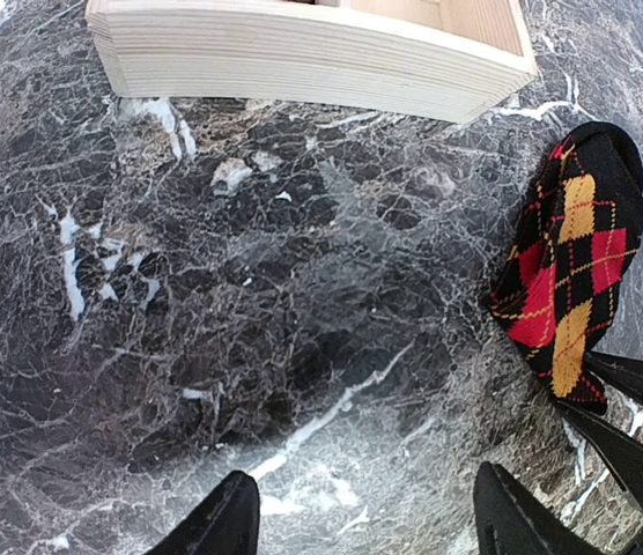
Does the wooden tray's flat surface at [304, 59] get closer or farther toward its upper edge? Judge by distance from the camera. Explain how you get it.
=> Normal (right, down, forward): x=0.04, y=1.00, z=-0.06
Result: Closer.
